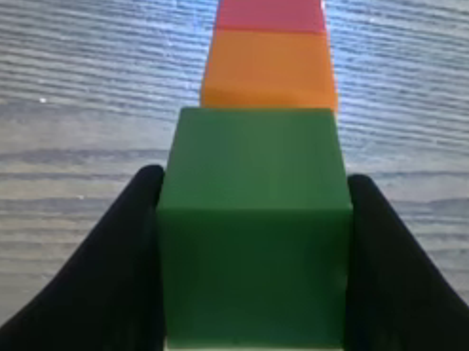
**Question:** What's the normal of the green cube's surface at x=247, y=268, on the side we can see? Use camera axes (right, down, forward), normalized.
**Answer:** [-0.02, 0.43, -0.90]

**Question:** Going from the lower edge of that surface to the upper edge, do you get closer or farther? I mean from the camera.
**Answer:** closer

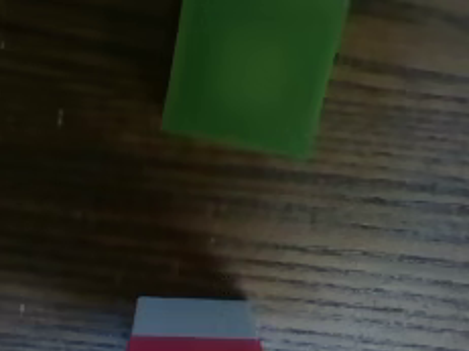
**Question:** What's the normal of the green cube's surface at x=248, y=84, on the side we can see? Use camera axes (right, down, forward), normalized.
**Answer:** [-0.04, 0.15, -0.99]

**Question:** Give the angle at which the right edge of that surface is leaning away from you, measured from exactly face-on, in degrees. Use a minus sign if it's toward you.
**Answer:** -1

